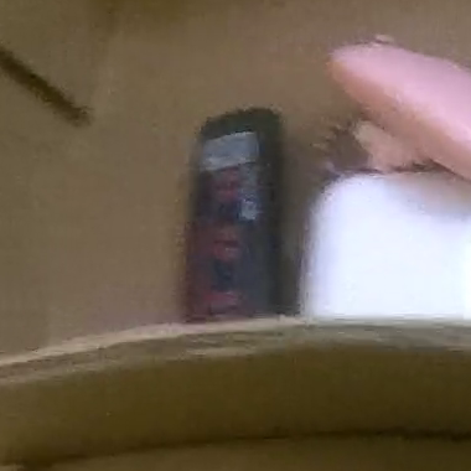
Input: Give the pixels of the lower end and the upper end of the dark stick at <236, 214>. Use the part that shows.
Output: <229, 321> and <248, 108>
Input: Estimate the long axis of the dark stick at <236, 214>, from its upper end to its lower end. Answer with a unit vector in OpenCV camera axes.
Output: [-0.02, 0.82, -0.57]
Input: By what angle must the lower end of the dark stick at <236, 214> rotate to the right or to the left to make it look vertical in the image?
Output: turn it 5° right
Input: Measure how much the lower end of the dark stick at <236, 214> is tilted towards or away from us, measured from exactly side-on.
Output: 38° towards
